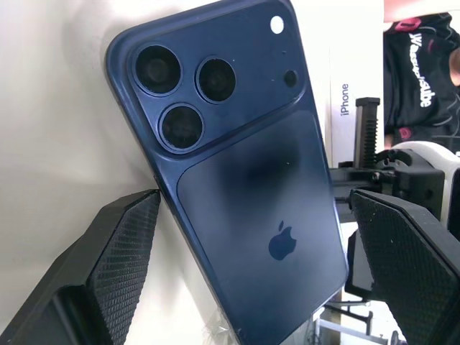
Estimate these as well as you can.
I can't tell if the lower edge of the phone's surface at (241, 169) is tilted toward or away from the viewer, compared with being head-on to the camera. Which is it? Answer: Away
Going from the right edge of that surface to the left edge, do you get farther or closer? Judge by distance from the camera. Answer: Closer
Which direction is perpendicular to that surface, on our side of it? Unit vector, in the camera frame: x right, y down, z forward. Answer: [0.46, 0.18, -0.87]
